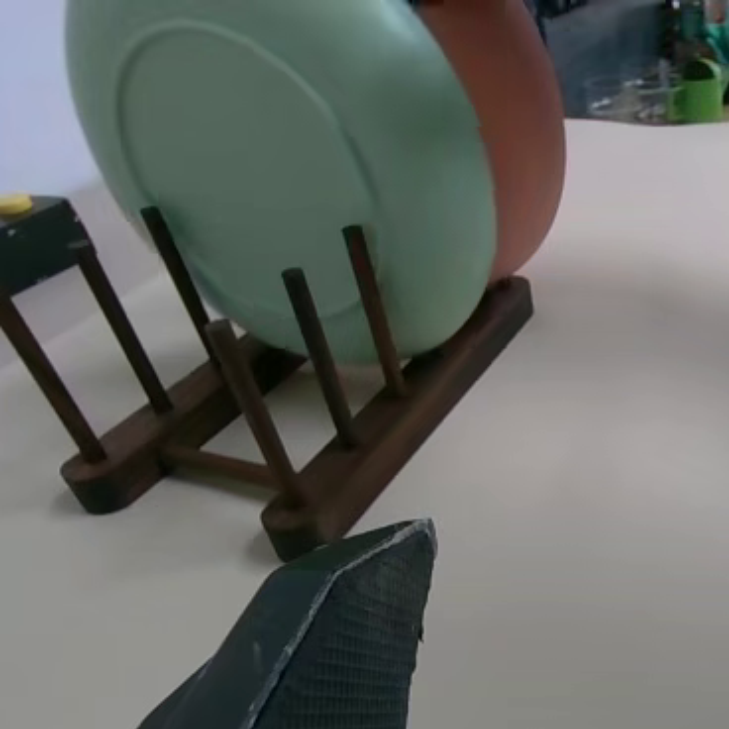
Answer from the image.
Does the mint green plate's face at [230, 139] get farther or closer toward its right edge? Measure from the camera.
Closer.
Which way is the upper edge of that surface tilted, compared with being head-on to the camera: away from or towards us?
Towards us.
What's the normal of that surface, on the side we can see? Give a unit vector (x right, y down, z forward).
[-0.54, 0.54, -0.65]
